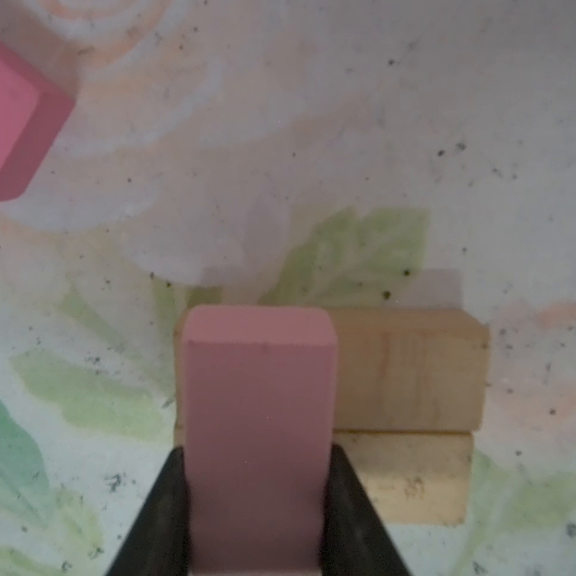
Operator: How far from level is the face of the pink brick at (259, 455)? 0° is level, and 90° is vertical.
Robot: 3°
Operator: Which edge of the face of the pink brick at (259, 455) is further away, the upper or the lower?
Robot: The lower edge
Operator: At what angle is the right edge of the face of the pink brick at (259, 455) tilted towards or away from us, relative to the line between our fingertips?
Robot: Towards us by 3°
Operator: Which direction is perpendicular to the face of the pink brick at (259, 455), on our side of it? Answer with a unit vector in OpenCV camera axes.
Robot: (0.04, 0.36, -0.93)
